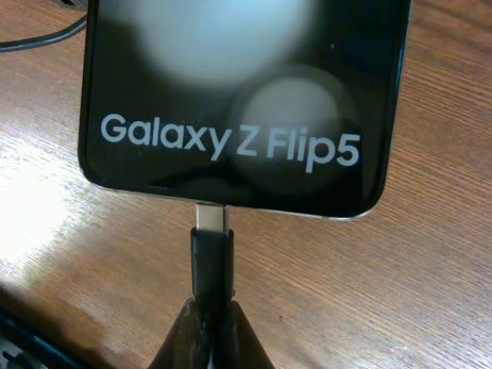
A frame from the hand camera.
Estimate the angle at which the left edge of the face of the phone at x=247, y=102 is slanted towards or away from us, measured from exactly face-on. 5 deg away from us
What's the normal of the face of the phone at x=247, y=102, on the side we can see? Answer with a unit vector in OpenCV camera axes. x=-0.08, y=0.08, z=-0.99
